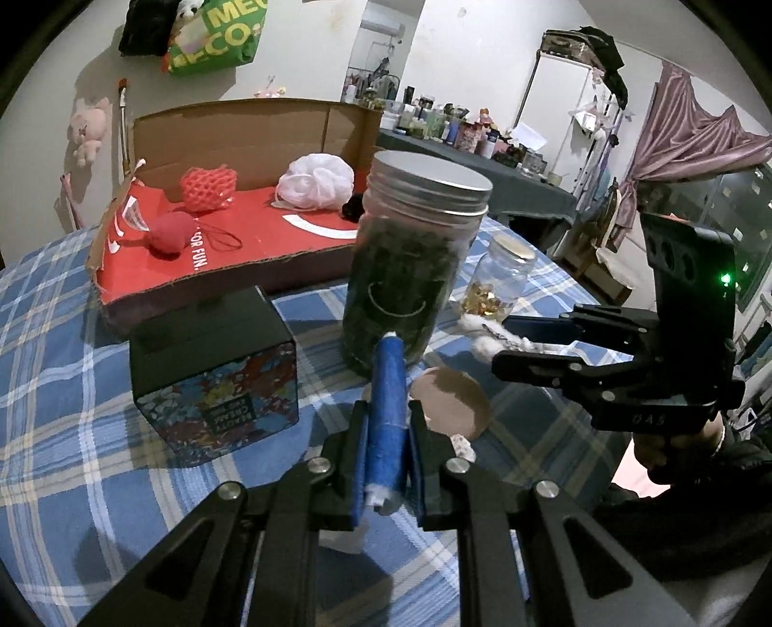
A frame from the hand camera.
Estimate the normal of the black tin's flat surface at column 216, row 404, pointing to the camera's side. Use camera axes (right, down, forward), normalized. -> x=0.59, y=0.60, z=-0.53
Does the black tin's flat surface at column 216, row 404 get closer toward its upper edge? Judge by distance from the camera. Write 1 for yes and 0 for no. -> 1
